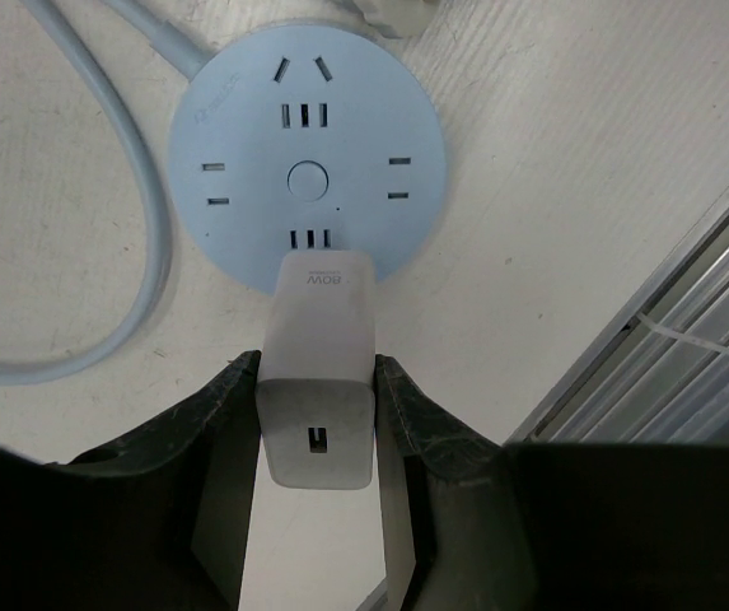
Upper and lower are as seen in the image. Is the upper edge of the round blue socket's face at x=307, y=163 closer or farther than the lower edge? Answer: Closer.
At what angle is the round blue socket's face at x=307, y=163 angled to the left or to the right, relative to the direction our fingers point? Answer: Right by 3 deg.
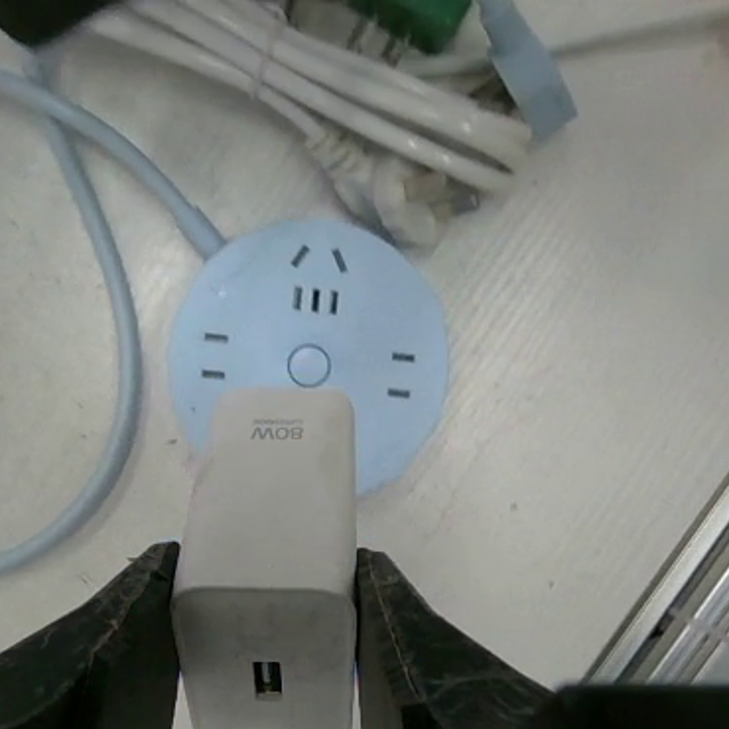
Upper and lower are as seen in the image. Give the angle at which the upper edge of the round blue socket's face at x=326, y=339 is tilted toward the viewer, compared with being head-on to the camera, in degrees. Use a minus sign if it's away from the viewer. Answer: 0
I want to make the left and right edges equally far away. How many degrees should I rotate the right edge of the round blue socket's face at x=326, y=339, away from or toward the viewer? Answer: Turn it toward the viewer by 5 deg.
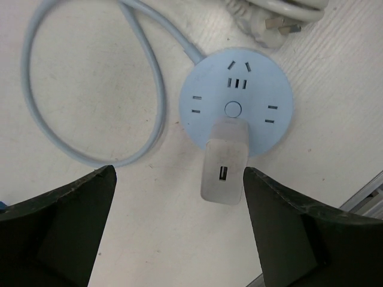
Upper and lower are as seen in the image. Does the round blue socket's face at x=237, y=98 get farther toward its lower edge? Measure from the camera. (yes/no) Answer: Yes.
